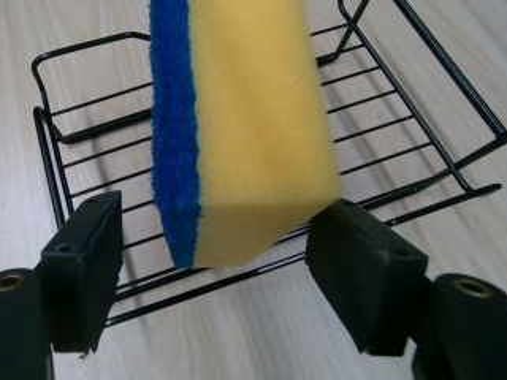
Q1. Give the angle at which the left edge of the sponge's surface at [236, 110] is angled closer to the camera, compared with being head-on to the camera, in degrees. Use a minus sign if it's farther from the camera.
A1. 6

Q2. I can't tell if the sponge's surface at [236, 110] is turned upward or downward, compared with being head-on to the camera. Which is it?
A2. up

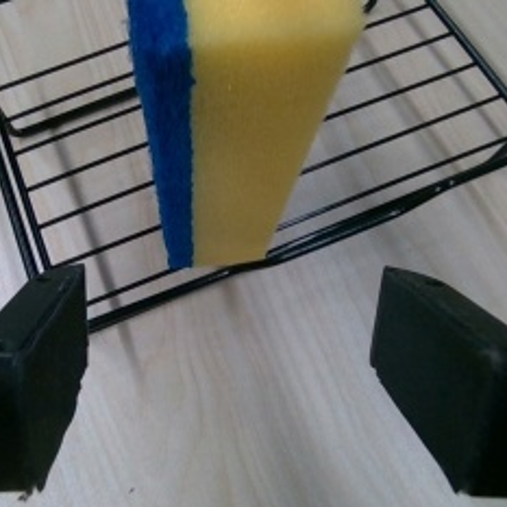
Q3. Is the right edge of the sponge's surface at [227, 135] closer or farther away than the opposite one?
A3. farther away

